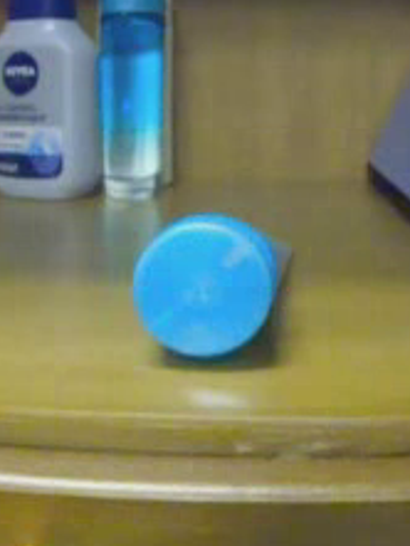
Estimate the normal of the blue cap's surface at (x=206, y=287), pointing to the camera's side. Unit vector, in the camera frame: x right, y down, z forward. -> x=-0.09, y=0.18, z=-0.98
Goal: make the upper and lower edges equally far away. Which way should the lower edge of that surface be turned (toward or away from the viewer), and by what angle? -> turn it 12° toward the viewer
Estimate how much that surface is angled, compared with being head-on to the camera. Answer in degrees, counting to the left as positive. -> 5
